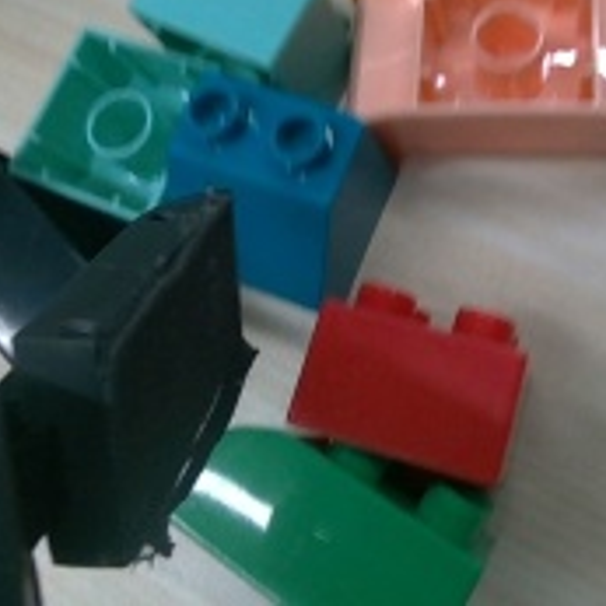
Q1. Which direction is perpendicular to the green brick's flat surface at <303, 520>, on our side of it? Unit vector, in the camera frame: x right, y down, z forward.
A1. [-0.30, -0.18, -0.94]

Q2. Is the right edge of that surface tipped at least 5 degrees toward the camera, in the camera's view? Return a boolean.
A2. true

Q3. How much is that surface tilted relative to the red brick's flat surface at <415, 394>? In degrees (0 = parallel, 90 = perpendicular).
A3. 1 degree

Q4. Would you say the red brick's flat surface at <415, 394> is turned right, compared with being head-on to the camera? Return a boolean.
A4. false

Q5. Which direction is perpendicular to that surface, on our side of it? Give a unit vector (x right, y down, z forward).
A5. [-0.30, -0.16, -0.94]

